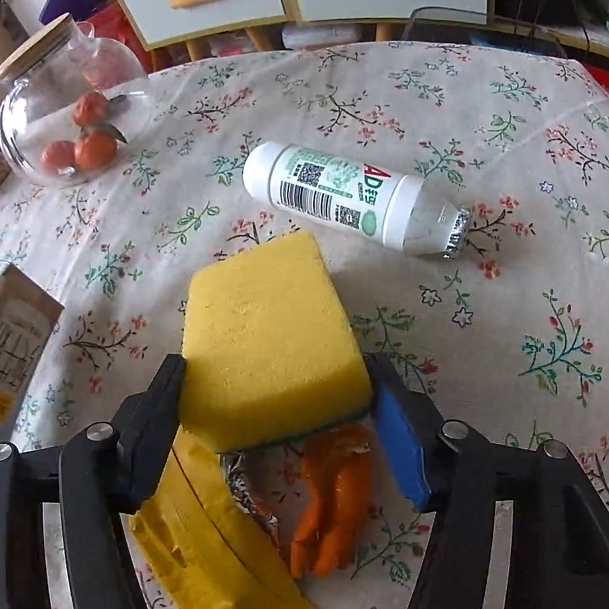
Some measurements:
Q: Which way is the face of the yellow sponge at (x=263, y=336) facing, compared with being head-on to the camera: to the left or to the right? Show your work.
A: Normal (right, down, forward): [-0.25, -0.68, -0.69]
Result: Left.
